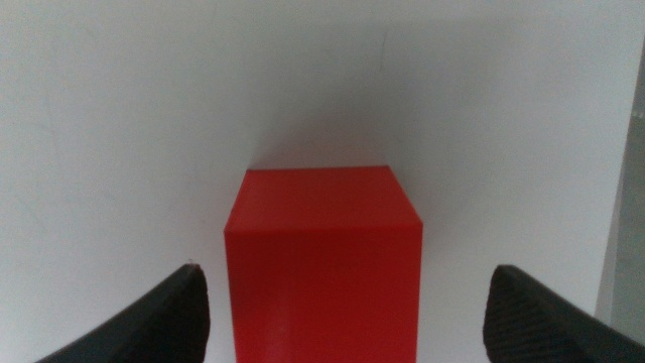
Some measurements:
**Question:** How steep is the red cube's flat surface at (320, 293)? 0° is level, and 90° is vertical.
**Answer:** 2°

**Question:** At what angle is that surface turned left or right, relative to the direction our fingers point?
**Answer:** right by 5°

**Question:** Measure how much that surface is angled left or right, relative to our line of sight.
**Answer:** right by 5°

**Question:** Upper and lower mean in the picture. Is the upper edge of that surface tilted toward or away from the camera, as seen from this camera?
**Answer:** toward

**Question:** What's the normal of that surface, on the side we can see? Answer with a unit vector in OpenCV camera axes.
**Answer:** [0.07, 0.30, -0.95]

